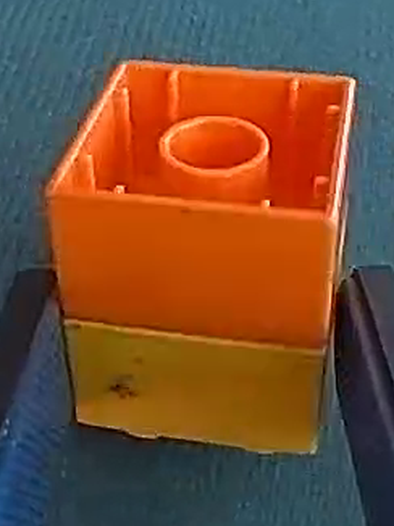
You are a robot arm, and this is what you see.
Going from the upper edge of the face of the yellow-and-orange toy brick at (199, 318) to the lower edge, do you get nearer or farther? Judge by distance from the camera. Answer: farther
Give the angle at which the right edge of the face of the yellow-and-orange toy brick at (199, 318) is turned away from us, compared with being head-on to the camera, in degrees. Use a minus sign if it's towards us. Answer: -9
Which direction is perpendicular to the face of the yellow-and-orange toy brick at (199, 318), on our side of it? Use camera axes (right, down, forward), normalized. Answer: x=-0.13, y=0.54, z=-0.83
